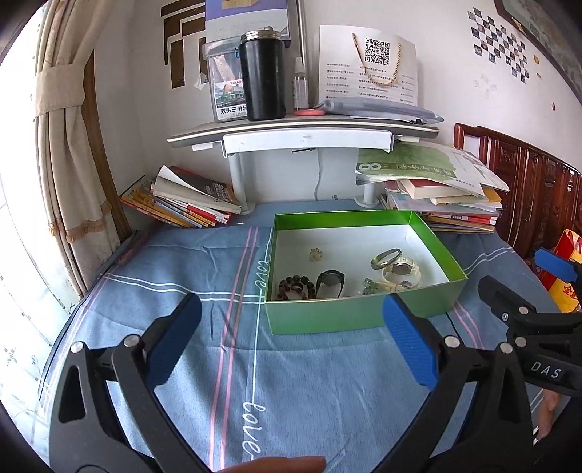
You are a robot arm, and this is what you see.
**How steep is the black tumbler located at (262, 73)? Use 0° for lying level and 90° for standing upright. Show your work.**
Ends: upper (259, 27); lower (266, 120)
Axis, lower to upper (right, down, forward): [-0.06, -0.81, -0.58]
Up: [-0.06, -0.82, -0.57]
Result: 89°

